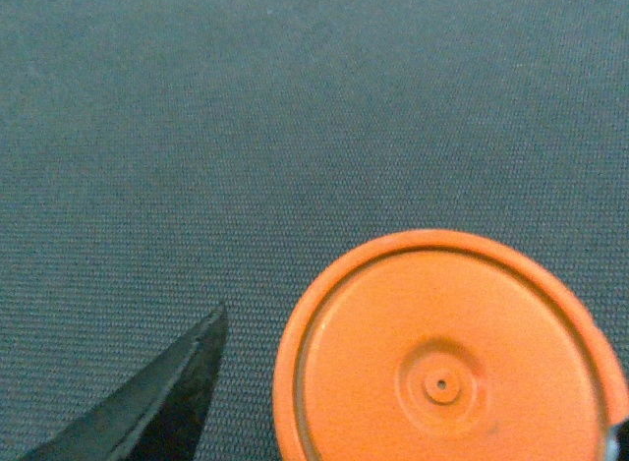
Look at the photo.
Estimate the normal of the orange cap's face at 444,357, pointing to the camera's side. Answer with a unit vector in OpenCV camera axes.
x=-0.10, y=-0.31, z=-0.95

